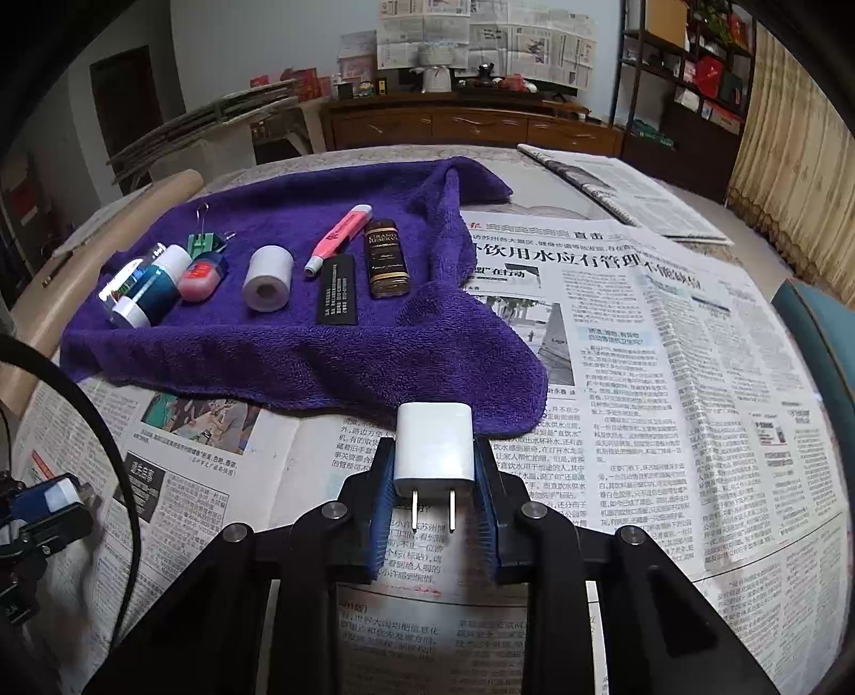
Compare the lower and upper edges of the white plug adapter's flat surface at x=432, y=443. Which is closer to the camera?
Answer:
lower
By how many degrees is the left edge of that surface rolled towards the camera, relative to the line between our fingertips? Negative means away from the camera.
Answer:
0
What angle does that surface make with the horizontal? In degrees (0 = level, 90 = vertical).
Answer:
3 degrees
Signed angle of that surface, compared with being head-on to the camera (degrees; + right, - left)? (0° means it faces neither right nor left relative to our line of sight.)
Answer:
1
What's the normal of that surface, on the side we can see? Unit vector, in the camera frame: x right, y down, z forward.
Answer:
(0.00, -0.63, -0.78)
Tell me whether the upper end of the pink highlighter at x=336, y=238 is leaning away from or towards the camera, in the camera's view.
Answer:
away
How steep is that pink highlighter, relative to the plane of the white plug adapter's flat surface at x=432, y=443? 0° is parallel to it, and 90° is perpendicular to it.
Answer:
1 degree
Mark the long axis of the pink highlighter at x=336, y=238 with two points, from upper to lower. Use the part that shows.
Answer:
x=369, y=205 and x=304, y=272
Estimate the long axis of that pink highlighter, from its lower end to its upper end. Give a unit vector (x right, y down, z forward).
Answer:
(0.31, -0.73, 0.61)
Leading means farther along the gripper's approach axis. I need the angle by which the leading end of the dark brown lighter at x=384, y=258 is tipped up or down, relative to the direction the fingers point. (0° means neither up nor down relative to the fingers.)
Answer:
39 degrees up
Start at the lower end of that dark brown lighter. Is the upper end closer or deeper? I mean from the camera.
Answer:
deeper
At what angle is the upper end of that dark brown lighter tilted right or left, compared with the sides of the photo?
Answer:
8 degrees left
